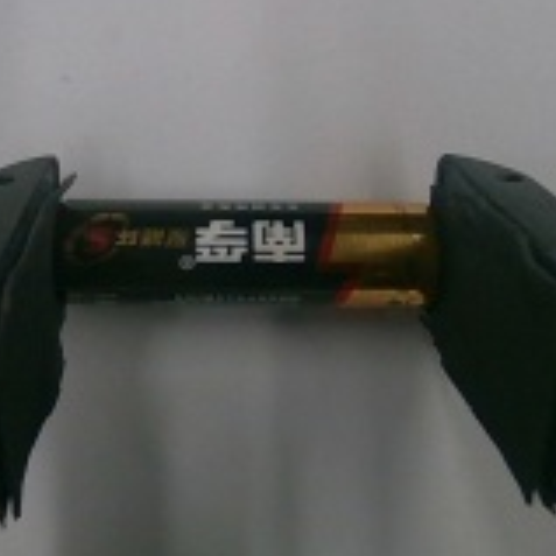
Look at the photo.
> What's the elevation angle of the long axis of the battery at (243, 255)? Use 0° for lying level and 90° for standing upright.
2 degrees.
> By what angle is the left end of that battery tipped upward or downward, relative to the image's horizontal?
1 degree up.
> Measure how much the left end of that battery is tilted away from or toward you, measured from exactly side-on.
5 degrees toward.
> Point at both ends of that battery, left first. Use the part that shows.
(58, 251) and (435, 259)
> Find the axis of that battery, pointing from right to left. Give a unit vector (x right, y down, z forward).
(-0.99, -0.01, -0.13)
